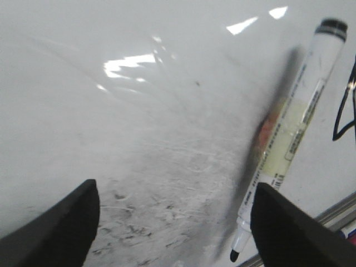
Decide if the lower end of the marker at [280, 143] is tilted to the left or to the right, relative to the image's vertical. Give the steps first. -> Ends: lower [225, 257]; upper [341, 21]
Result: To the left.
